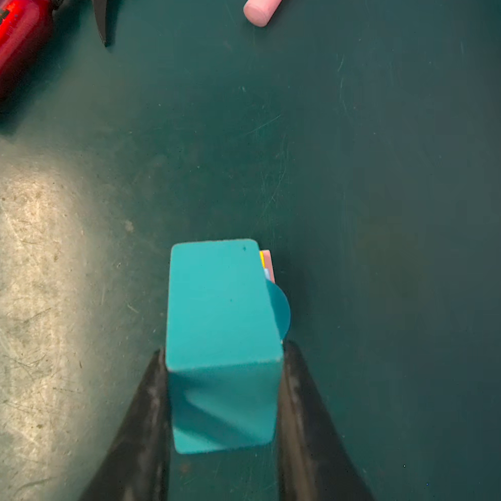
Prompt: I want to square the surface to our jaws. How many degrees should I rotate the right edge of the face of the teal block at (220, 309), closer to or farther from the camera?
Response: turn it 6° farther from the camera

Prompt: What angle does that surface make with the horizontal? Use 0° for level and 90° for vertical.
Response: 50°

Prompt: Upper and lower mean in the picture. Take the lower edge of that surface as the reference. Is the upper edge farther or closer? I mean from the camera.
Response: farther

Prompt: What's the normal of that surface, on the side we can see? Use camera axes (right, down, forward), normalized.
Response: (-0.05, -0.78, -0.63)

